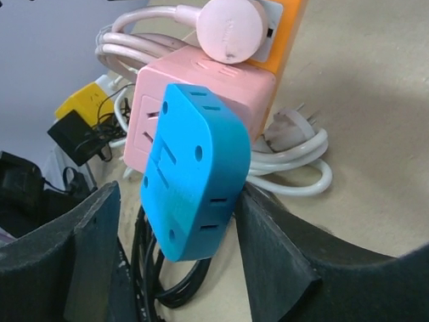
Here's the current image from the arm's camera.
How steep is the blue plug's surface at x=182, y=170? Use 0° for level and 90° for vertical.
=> 21°
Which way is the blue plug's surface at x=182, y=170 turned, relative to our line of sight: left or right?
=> Left
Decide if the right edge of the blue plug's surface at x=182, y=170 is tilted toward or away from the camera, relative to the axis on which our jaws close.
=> Toward
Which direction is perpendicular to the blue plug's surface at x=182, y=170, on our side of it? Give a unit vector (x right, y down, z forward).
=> x=-0.84, y=-0.01, z=-0.54
